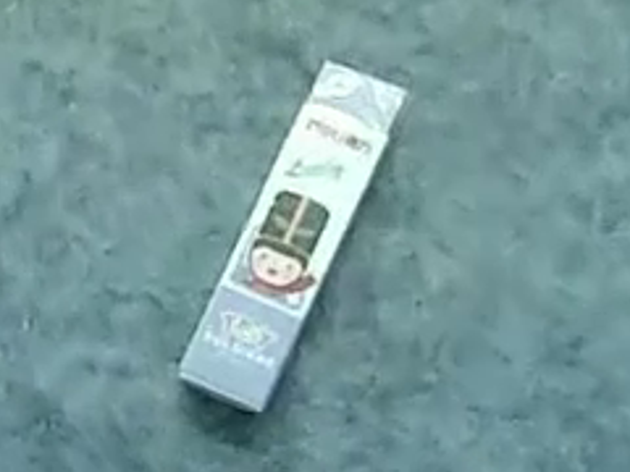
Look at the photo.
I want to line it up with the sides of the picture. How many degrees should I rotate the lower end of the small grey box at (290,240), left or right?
turn it right by 25 deg

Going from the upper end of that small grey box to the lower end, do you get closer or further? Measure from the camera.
closer

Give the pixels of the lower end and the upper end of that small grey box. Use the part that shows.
(218,398) and (366,73)

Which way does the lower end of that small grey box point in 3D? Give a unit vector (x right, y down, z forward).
x=-0.39, y=0.90, z=-0.20

